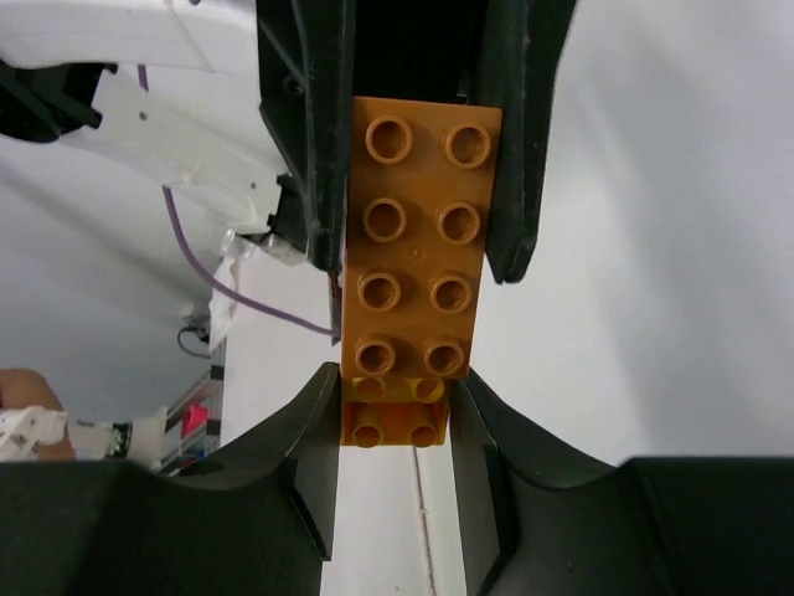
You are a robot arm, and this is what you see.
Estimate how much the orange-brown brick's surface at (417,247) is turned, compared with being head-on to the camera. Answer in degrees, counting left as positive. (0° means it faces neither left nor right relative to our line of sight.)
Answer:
-7
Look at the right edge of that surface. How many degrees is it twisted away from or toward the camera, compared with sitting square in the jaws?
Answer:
away by 5°
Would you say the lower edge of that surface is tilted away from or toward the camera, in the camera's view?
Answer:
away
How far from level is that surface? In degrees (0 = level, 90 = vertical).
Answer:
68°
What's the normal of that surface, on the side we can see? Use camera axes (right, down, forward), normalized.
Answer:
(0.08, 0.39, -0.92)
